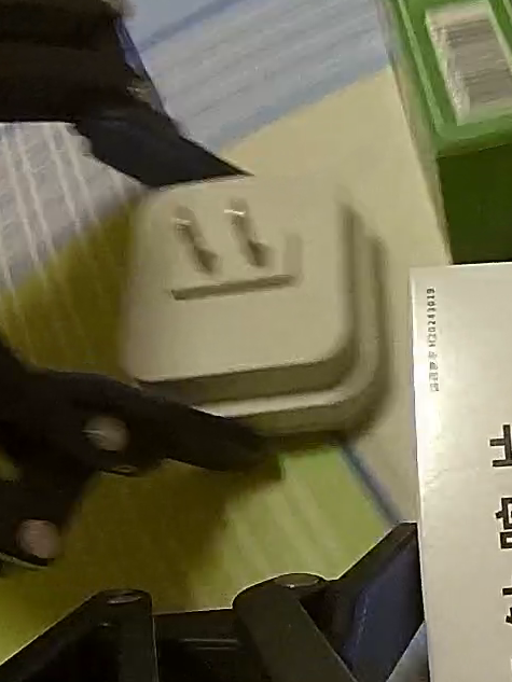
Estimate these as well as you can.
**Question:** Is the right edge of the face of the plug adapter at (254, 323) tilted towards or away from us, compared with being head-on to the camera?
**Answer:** Towards us

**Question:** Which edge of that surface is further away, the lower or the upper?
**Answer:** The upper edge

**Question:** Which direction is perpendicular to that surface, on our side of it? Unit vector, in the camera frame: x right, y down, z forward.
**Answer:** [-0.29, -0.40, -0.87]

